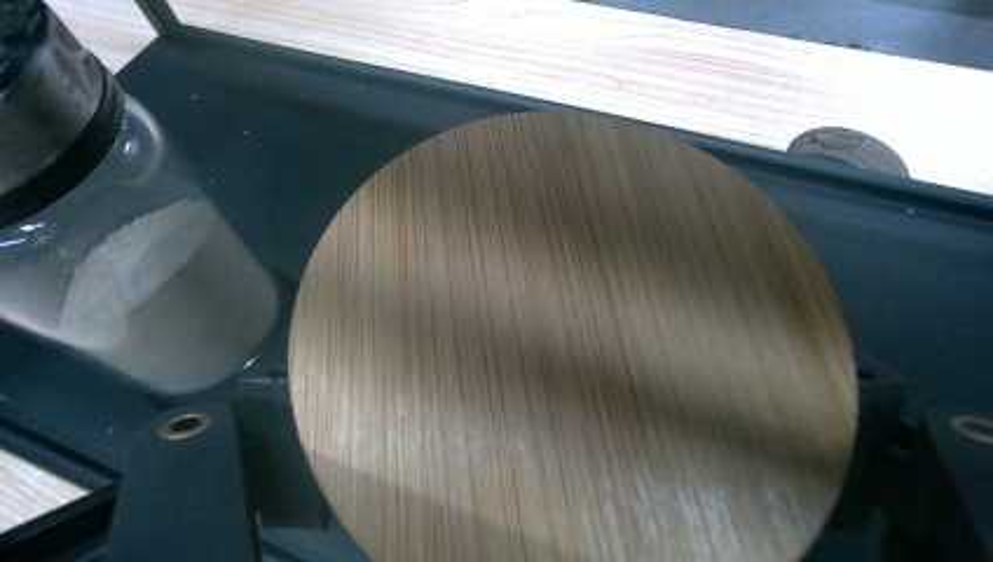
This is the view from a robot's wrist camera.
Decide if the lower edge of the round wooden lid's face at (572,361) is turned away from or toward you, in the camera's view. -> toward me
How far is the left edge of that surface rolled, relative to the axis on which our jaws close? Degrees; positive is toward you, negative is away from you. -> -2
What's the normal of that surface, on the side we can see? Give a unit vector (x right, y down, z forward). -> [-0.03, -0.39, -0.92]
